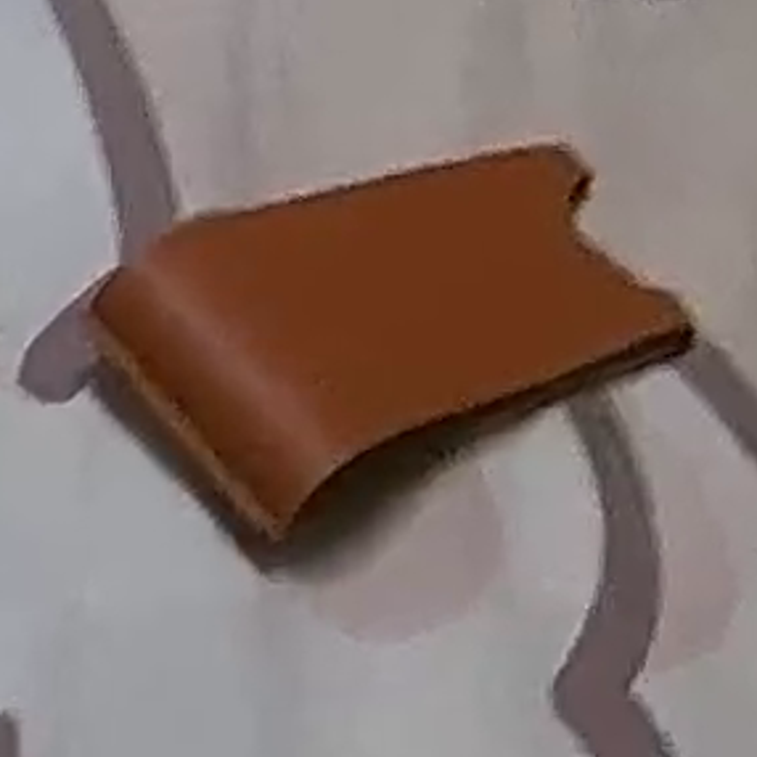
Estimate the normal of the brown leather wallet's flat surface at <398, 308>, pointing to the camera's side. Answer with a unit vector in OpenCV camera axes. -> [0.40, -0.64, -0.66]
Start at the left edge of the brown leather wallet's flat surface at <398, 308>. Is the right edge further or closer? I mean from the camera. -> Further.
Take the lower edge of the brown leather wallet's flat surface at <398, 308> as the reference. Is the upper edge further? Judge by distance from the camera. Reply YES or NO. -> YES
